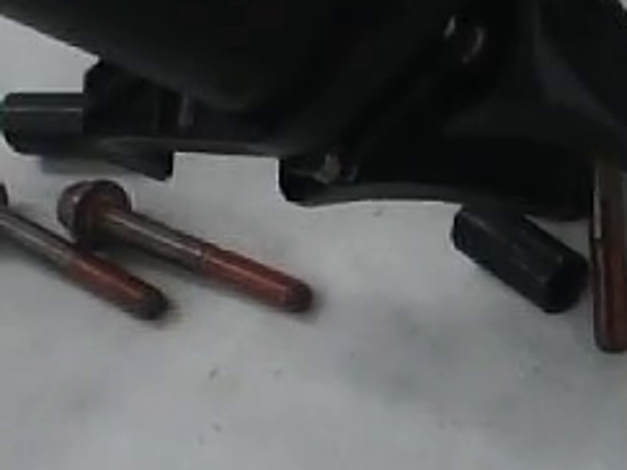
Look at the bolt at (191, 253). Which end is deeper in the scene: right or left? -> The left end.
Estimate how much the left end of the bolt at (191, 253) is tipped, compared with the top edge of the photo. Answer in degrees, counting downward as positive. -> -23
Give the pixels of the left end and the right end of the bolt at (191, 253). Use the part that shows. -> (60, 198) and (311, 304)
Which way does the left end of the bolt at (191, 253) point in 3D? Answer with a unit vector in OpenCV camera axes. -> x=-0.76, y=-0.30, z=0.57
